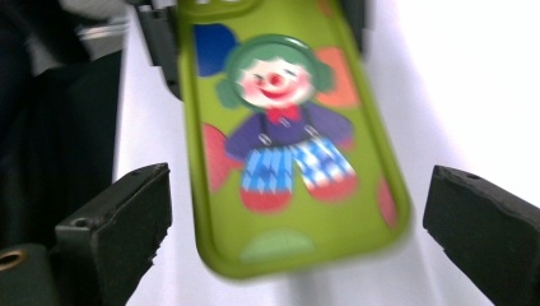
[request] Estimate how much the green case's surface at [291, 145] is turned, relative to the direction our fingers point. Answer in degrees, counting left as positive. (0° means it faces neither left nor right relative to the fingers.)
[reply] 0
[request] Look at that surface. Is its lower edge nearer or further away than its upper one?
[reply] Nearer
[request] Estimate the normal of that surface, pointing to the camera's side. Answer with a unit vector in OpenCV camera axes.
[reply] x=0.01, y=-0.35, z=-0.94
